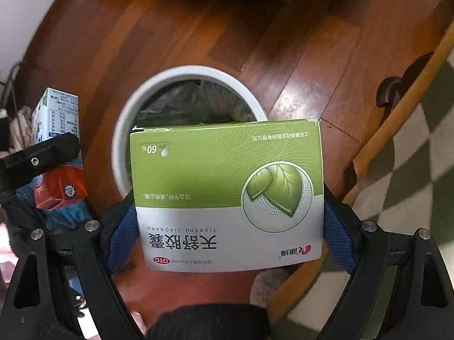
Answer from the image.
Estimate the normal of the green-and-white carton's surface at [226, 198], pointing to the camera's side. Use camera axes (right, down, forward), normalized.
x=0.00, y=0.11, z=-0.99
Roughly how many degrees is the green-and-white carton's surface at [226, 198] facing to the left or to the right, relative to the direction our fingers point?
1° to the right
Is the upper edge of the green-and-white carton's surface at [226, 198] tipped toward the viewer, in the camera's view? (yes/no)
yes
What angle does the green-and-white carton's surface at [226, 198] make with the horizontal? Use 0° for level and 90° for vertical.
16°
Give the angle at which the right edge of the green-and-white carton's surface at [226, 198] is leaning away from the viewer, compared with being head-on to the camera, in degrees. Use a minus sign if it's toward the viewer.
0
